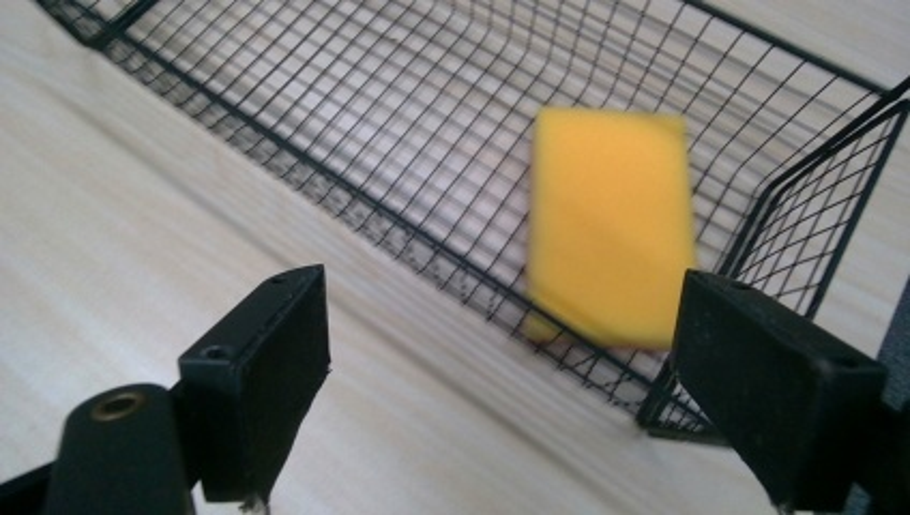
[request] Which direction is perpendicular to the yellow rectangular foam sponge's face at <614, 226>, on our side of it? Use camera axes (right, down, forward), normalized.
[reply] x=-0.02, y=-0.31, z=-0.95
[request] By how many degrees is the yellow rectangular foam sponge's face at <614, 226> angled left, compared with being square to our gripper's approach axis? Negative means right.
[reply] 2
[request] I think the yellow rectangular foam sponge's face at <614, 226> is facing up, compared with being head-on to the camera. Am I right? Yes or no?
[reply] Yes
